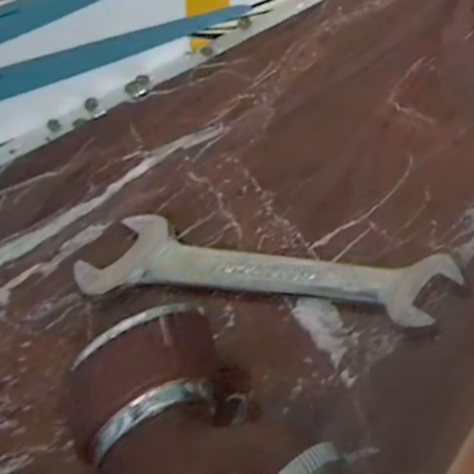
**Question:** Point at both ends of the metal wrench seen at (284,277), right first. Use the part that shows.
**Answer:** (459,300) and (81,249)

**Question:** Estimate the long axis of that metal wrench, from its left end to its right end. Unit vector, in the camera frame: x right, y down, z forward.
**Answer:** x=0.78, y=0.22, z=-0.58

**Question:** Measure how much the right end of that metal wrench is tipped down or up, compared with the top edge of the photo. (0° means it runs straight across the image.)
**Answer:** down by 8 deg

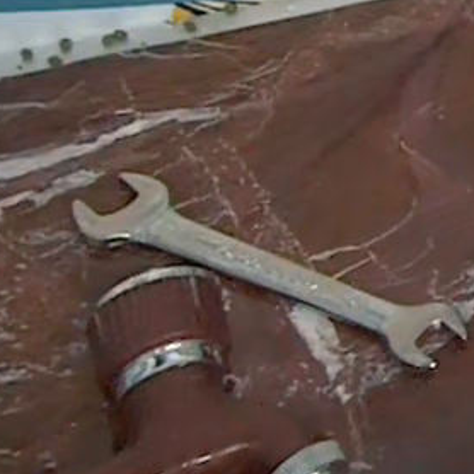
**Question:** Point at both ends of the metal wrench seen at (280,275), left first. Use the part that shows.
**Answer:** (81,191) and (457,350)

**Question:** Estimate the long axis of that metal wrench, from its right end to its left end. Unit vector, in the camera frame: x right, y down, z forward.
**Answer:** x=-0.82, y=-0.41, z=0.41

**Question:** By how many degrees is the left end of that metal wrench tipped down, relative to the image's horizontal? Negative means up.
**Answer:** -23

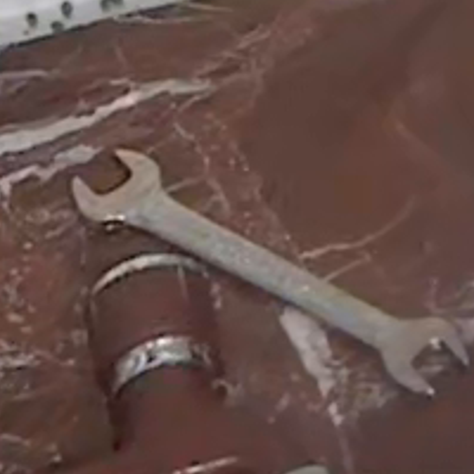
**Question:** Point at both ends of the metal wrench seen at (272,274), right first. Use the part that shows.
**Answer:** (460,376) and (83,171)

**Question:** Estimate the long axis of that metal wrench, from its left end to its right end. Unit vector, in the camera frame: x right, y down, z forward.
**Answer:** x=0.80, y=0.41, z=-0.44

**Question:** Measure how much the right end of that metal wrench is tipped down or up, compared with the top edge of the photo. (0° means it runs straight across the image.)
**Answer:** down by 28 deg

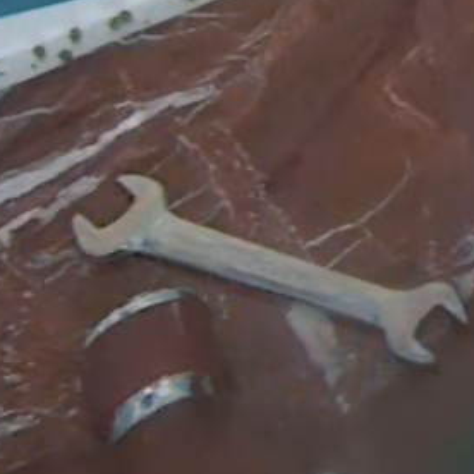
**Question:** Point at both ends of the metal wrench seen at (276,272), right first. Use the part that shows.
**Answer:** (460,336) and (81,204)

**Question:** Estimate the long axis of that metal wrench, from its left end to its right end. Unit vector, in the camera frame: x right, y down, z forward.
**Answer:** x=0.82, y=0.33, z=-0.46

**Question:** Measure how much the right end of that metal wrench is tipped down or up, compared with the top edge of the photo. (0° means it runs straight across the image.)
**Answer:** down by 19 deg

